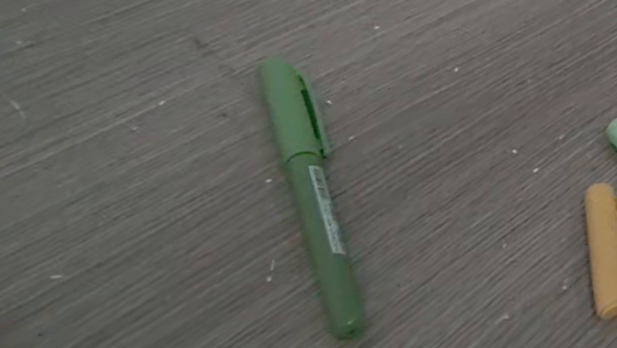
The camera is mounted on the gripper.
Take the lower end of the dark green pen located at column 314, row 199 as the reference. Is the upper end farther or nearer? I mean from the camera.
farther

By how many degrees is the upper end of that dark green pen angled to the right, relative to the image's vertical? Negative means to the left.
-14

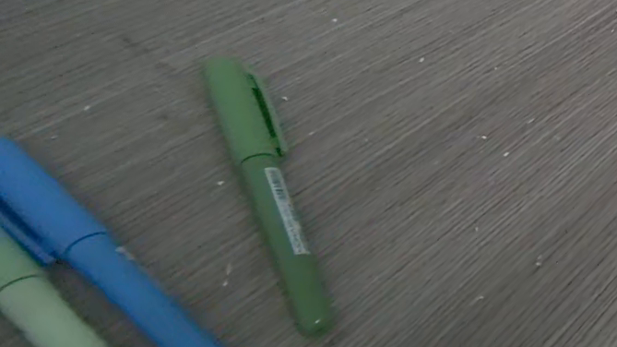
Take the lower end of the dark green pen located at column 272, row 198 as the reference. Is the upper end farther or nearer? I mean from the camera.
farther

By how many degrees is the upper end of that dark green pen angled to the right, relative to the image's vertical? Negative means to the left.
-18

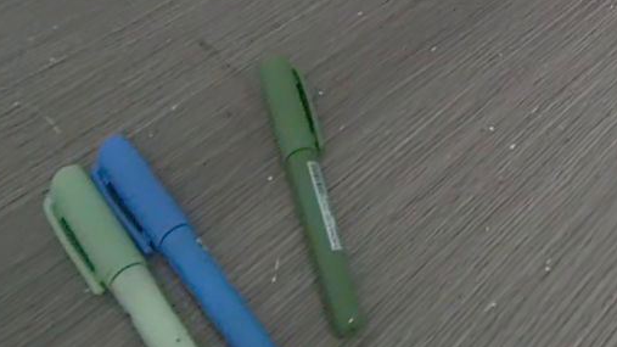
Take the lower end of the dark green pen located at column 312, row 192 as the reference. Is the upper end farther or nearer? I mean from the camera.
farther

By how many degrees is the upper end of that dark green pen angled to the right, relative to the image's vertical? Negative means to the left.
-14

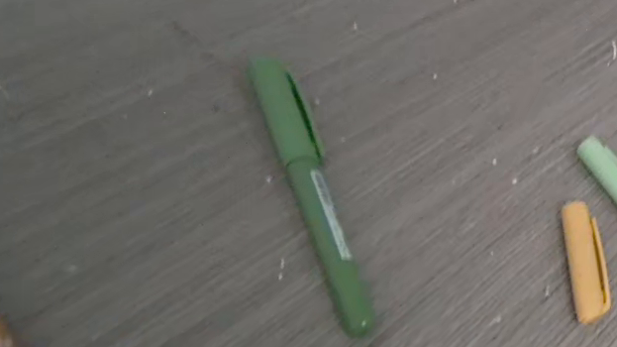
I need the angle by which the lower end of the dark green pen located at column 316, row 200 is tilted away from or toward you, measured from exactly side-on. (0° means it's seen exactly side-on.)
33 degrees toward

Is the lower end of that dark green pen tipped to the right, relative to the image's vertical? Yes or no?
yes

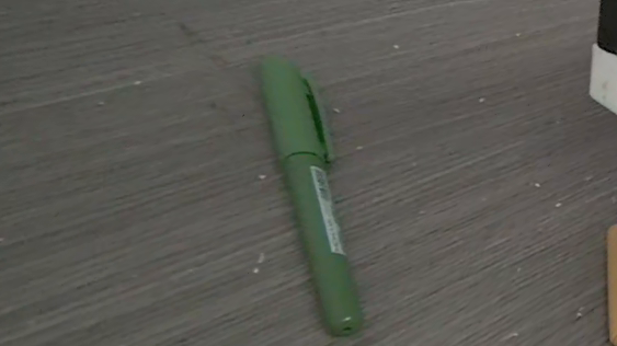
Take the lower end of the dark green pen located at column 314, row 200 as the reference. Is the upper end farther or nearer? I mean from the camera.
farther

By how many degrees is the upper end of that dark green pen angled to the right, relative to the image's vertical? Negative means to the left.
-12

